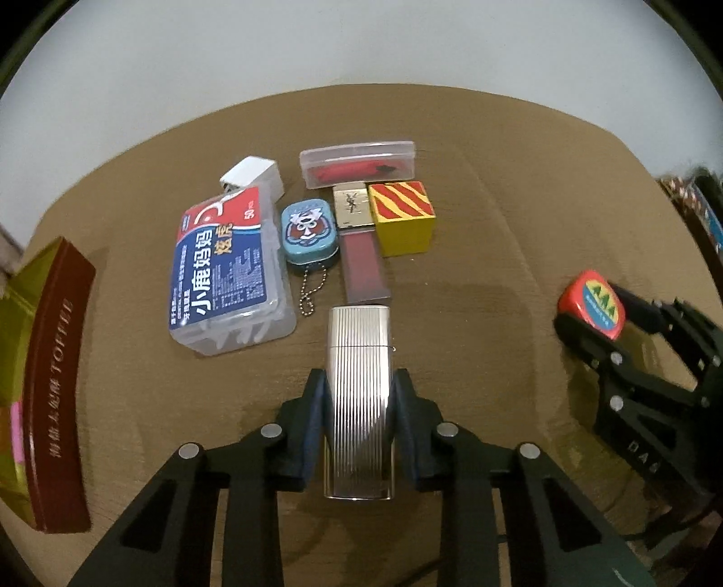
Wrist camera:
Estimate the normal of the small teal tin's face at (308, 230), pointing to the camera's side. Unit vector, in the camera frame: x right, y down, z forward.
x=-0.02, y=-0.45, z=-0.89
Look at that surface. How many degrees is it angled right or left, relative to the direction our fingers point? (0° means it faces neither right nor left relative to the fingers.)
3 degrees left.
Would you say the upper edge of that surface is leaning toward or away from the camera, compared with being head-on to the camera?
Away from the camera.
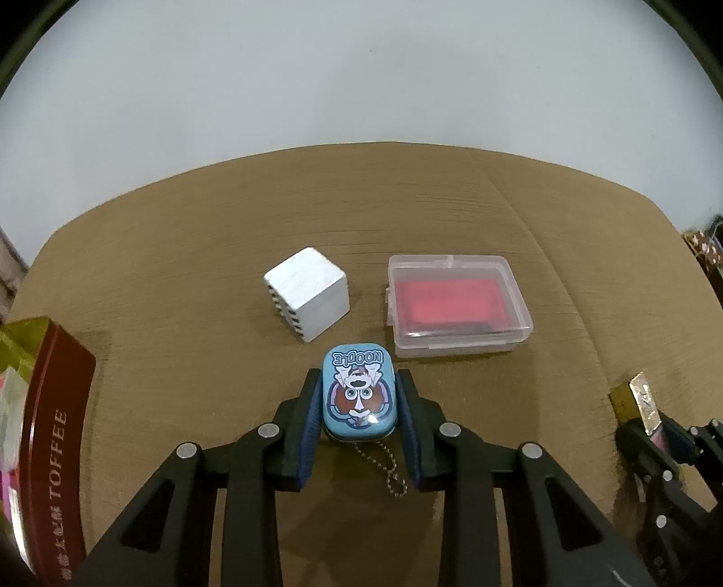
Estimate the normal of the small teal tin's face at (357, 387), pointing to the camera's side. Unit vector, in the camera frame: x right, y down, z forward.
x=-0.04, y=-0.68, z=-0.74
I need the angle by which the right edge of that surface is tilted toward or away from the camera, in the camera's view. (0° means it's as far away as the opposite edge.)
3 degrees toward the camera.
